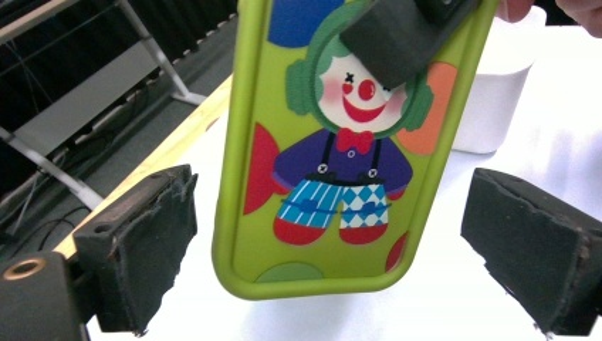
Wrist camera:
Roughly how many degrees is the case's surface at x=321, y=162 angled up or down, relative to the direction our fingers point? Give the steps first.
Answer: Normal (right, down, forward): [0.23, 0.33, -0.91]
Fingers: [0.00, -0.30, 0.95]
Result: Down by 3 deg
